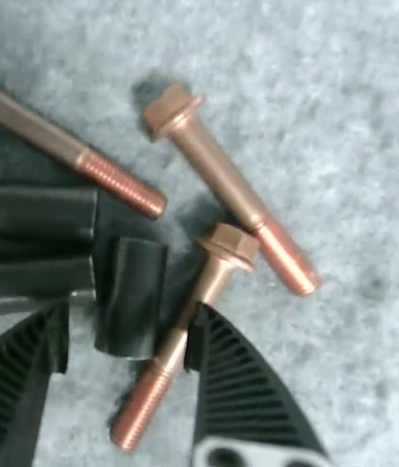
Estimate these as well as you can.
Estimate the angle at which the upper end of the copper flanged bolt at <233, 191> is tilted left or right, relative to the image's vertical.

left by 39°

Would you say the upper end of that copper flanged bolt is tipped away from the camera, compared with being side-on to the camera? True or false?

false

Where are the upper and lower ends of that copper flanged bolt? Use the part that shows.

<158, 96> and <313, 291>

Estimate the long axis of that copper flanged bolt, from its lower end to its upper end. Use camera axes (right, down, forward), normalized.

[-0.61, -0.77, -0.21]

